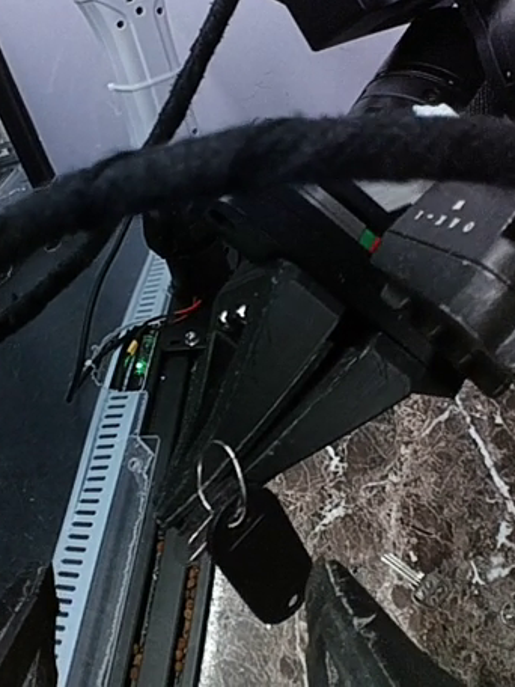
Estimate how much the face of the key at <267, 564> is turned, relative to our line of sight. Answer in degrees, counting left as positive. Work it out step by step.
Normal (right, down, forward): [0.60, 0.02, -0.80]
Result: -41
